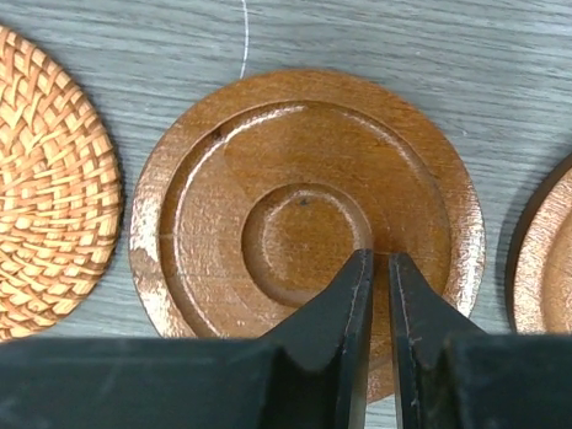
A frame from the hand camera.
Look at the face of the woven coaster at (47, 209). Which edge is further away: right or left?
Left.
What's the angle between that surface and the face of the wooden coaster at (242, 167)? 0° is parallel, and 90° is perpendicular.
0 degrees.
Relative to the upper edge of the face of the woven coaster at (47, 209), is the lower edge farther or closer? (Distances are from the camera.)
Farther.
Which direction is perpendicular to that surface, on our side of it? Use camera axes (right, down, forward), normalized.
x=-0.20, y=0.18, z=-0.96
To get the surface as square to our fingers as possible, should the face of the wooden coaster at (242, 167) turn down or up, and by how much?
Turn it 40 degrees down.
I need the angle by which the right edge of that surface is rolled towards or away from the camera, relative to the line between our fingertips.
1 degree away.
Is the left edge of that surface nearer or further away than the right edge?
Further away.
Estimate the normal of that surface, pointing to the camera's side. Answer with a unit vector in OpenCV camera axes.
x=-0.19, y=0.19, z=-0.96
